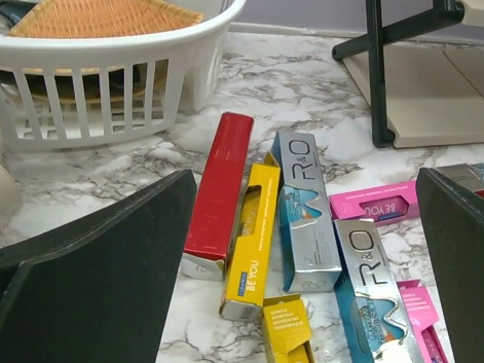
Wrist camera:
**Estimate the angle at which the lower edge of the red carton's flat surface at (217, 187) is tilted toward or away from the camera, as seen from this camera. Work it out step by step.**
Normal (right, down, forward): [0.13, -0.60, -0.79]
Result: 36° toward

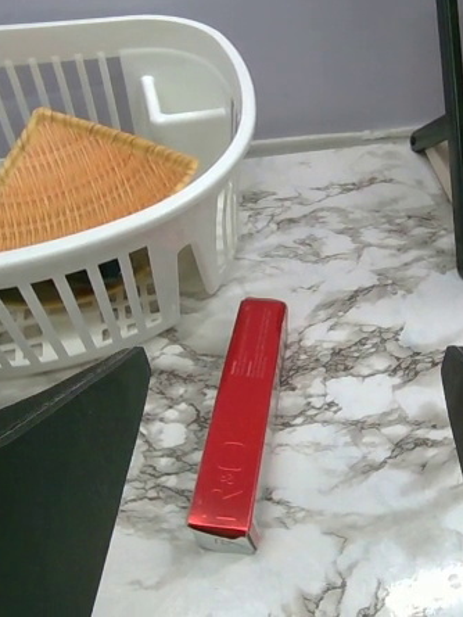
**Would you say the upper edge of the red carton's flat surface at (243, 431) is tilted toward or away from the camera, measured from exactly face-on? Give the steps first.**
Normal (right, down, forward): [-0.07, -0.61, -0.79]
Result: away

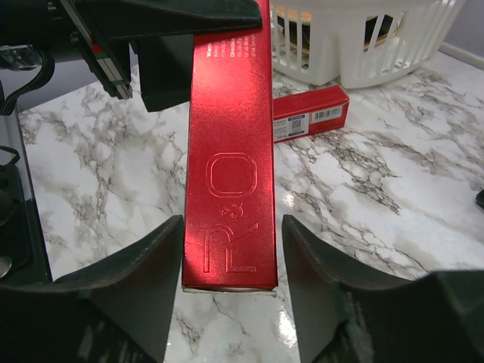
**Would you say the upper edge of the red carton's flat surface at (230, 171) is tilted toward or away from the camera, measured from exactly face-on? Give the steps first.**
Normal (right, down, forward): [-0.03, -0.25, -0.97]
Result: away

